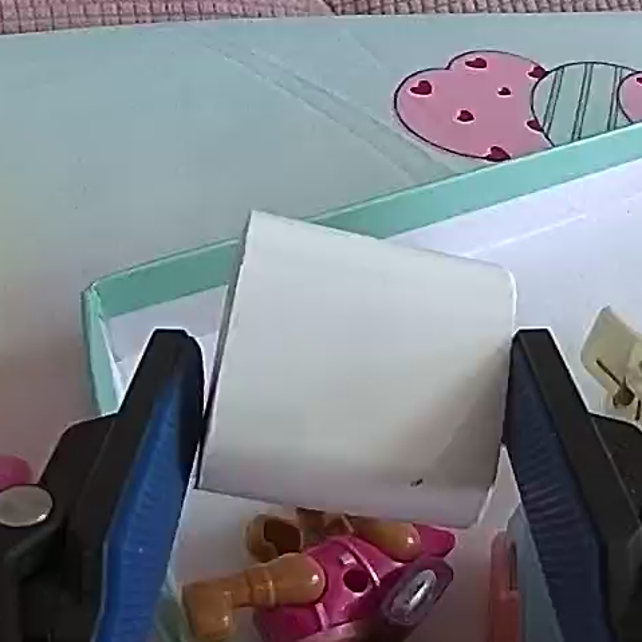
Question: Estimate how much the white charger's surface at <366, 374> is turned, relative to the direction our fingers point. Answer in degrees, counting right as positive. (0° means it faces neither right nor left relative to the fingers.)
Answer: 14

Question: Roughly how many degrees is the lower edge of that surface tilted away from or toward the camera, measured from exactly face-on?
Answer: toward by 5 degrees

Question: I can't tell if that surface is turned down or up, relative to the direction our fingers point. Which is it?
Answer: up

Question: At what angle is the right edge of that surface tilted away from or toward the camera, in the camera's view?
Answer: away by 14 degrees

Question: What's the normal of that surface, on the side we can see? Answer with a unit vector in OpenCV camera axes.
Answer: [0.18, -0.14, -0.97]

